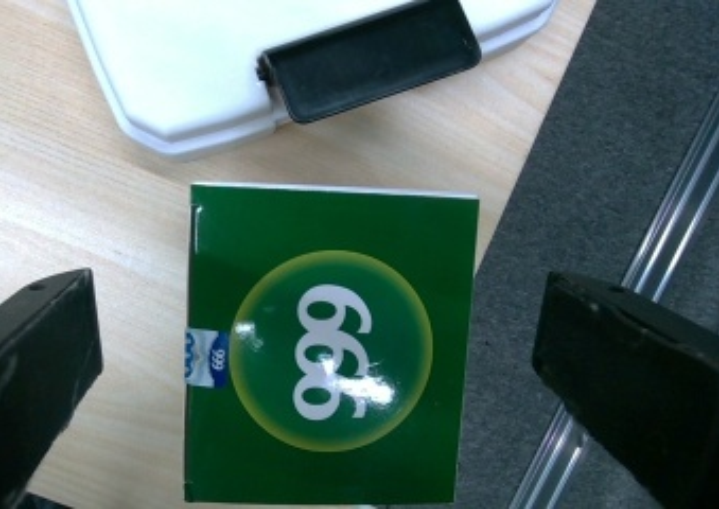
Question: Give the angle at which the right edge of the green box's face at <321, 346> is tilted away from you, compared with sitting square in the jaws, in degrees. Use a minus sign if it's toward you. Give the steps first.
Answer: Normal (right, down, forward): (0.22, 0.09, -0.97)
Line between the fingertips: (0.98, 0.01, 0.19)
Result: 2

